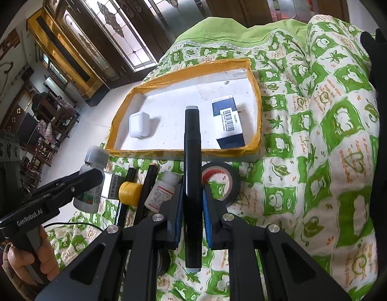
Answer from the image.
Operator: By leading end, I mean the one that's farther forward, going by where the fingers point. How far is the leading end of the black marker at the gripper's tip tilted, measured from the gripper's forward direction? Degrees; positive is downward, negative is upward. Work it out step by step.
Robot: Ends: upper <191, 105>; lower <193, 272>
Axis, lower to upper (right, down, forward): x=-0.01, y=-0.94, z=0.33
Fingers: x=0.00, y=-0.26, z=0.96
Result: -55
